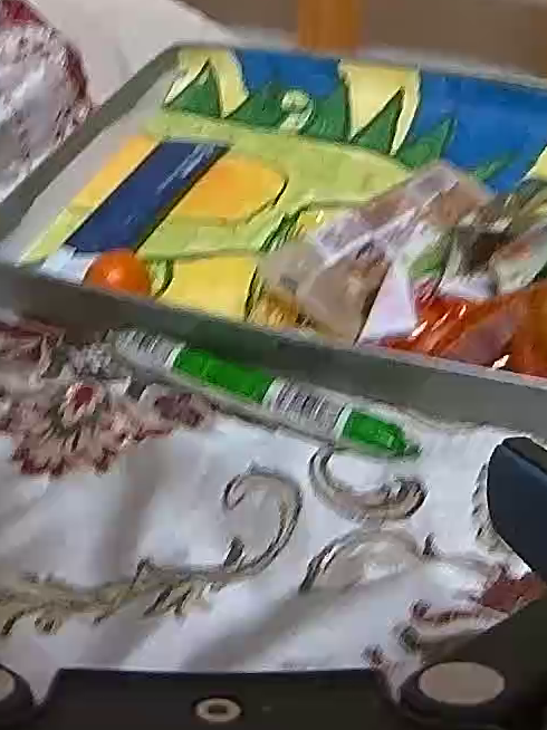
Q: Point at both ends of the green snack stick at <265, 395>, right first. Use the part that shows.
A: <420, 451> and <111, 336>
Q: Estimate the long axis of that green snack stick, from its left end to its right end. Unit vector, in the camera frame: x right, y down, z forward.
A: x=0.89, y=0.32, z=-0.34
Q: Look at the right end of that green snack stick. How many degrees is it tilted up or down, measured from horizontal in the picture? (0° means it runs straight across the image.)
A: 20 deg down
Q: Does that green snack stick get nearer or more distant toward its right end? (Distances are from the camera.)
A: nearer
